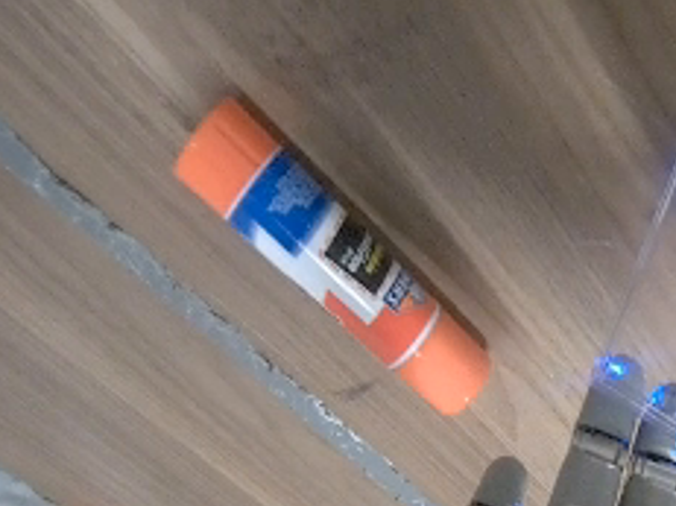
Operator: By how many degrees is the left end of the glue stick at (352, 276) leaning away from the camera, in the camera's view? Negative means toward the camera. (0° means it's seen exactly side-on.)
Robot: -4
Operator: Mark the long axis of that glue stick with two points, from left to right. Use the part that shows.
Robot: (195, 130) and (476, 393)
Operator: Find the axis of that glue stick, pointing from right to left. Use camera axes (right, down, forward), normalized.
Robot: (-0.76, -0.65, -0.04)
